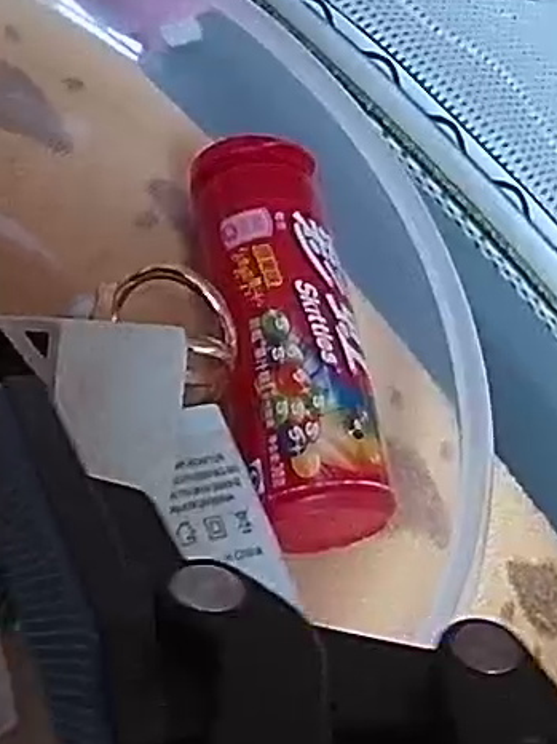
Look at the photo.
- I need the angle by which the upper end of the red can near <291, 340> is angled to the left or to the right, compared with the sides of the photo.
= 13° left.
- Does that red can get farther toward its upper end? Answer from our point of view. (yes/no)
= Yes.
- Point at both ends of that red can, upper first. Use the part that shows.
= <238, 134> and <330, 549>
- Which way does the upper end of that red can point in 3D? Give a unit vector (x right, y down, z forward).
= [-0.20, -0.87, 0.46]
